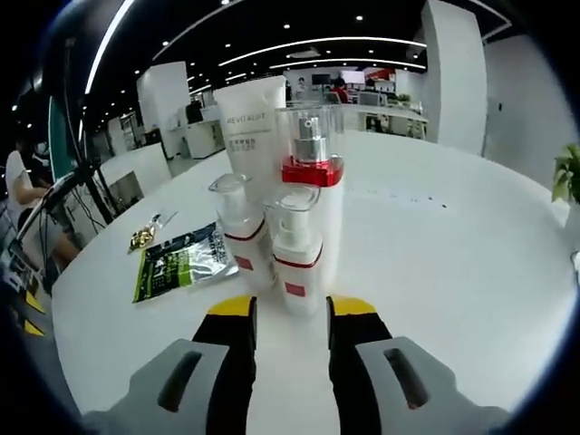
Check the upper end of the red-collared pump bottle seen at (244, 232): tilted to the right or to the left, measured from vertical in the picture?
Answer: Left.
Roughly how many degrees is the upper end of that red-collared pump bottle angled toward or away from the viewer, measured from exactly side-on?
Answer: Toward by 31°.
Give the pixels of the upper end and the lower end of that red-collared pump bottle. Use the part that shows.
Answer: (224, 174) and (267, 289)
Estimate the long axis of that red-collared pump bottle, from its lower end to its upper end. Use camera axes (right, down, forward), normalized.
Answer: x=-0.20, y=-0.86, z=-0.46
